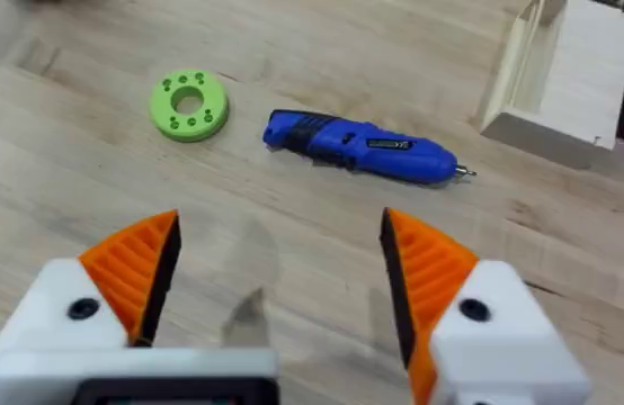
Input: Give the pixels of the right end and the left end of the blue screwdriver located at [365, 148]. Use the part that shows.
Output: [475, 175] and [266, 124]
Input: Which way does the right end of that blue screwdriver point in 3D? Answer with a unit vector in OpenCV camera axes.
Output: [0.97, 0.26, -0.04]
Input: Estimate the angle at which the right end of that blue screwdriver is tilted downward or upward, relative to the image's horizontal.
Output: down by 14 degrees
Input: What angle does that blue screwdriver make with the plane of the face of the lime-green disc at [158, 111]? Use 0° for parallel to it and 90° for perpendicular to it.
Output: 3 degrees
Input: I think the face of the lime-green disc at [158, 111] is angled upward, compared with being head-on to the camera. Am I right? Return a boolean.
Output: true
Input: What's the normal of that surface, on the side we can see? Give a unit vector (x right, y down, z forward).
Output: [0.09, -0.30, -0.95]
